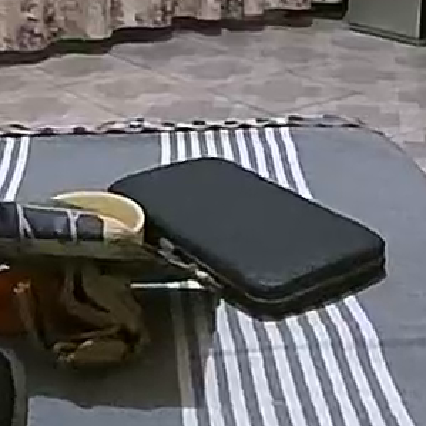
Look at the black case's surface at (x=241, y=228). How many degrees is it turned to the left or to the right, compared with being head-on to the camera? to the left by 3 degrees
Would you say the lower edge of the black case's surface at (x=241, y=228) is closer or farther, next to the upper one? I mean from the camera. closer
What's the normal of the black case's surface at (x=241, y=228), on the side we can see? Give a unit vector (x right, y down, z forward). [-0.04, -0.90, -0.43]
